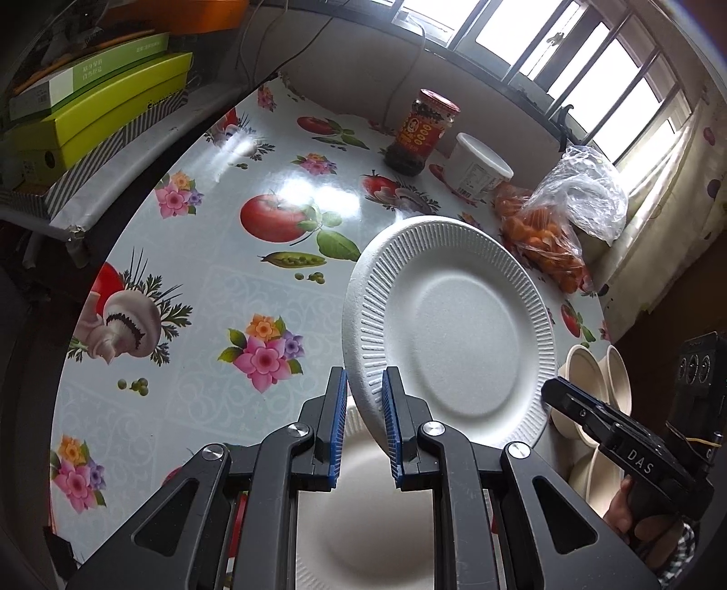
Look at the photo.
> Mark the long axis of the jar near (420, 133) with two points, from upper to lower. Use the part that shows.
(441, 96) and (399, 172)
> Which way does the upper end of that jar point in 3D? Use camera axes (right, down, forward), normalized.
(0.35, -0.55, -0.76)
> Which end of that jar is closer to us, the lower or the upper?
The upper end
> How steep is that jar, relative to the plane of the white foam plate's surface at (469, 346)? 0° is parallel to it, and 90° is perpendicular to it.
80°
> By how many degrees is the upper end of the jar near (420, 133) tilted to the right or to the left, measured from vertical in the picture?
29° to the right
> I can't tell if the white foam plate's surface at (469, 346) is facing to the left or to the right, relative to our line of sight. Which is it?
To the right
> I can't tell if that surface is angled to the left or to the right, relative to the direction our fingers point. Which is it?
To the right
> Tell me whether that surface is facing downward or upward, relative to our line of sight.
Upward
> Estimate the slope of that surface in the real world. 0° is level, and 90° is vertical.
9°
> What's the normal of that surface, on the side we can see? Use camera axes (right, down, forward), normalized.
(0.38, -0.38, -0.84)
